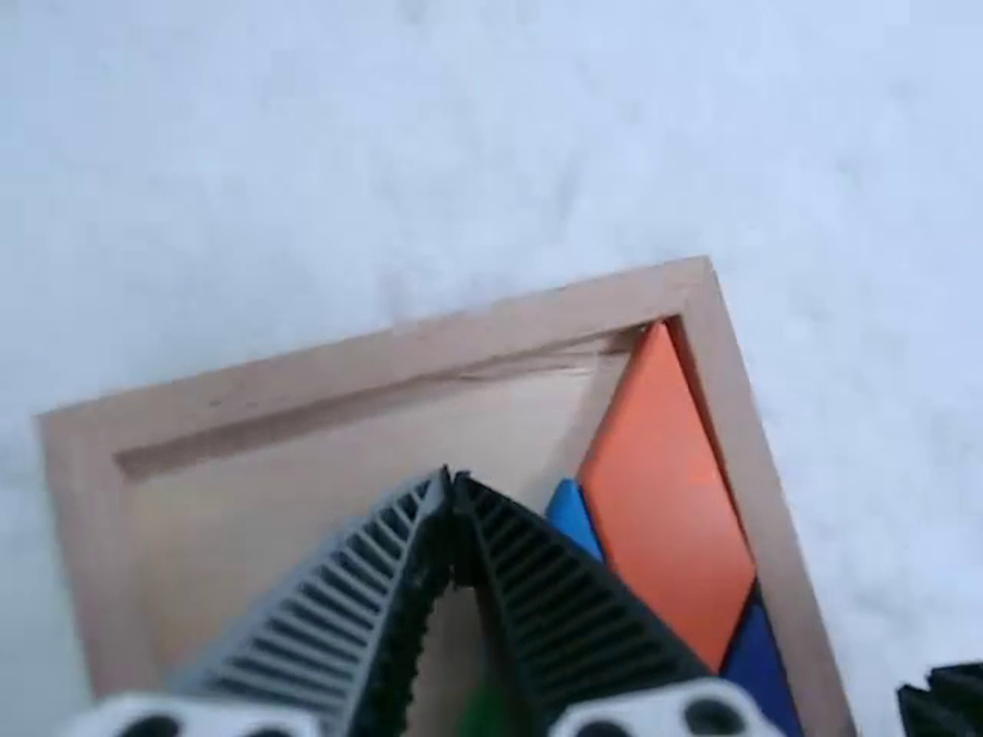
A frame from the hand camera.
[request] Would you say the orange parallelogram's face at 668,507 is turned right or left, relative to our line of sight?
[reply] Right
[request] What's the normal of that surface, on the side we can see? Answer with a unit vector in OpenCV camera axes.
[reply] x=0.14, y=-0.21, z=-0.97
